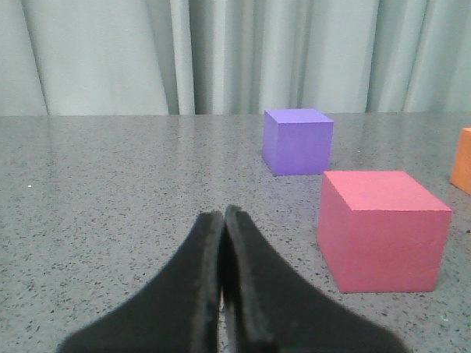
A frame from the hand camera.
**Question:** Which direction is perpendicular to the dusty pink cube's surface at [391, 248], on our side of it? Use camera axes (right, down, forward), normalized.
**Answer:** x=0.04, y=0.40, z=-0.91

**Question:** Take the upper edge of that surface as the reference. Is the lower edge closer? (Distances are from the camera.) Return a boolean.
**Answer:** False

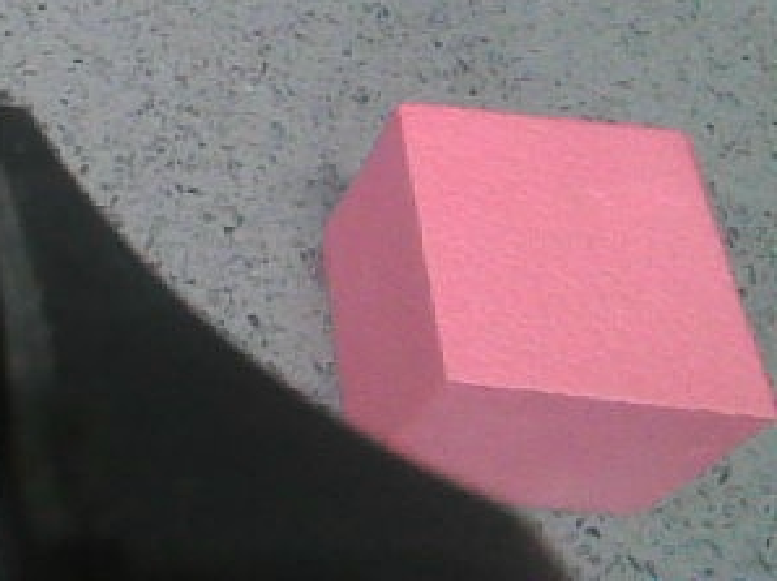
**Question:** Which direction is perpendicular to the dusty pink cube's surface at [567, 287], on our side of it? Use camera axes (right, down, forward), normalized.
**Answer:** x=0.30, y=-0.42, z=-0.85

